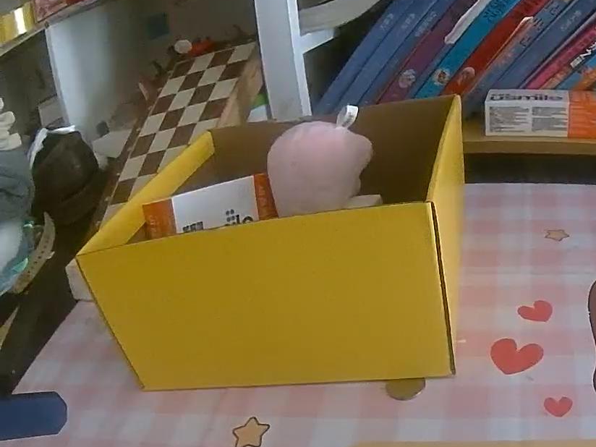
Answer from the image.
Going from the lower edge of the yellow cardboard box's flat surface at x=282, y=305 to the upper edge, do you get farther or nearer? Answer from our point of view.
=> Nearer.
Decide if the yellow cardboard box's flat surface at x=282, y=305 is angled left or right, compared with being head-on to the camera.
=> Left.
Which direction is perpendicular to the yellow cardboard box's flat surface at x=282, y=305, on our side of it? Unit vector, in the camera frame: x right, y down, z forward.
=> x=-0.27, y=0.48, z=-0.83
